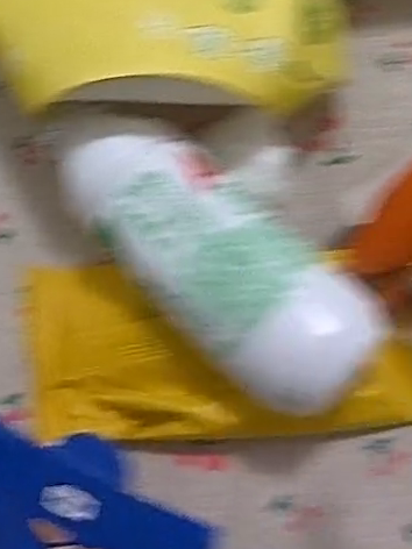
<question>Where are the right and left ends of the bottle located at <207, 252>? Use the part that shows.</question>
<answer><352, 385> and <66, 113></answer>
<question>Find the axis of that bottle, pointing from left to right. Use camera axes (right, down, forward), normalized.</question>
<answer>[0.68, 0.67, -0.31]</answer>
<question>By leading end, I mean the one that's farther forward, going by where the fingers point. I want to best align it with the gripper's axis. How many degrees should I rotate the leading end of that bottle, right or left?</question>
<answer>Turn it 45 degrees right</answer>
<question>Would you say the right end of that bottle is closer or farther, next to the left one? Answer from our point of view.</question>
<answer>Closer</answer>
